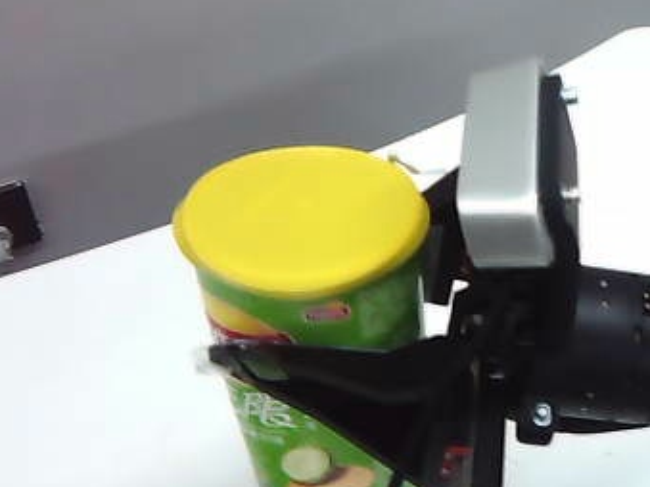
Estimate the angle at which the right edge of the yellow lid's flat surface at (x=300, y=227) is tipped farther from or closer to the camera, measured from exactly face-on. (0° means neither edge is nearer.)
2° closer.
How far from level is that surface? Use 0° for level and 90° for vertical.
4°.
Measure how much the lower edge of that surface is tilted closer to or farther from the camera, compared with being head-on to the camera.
45° closer.
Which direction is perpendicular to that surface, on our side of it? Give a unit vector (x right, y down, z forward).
x=-0.01, y=-0.70, z=-0.72
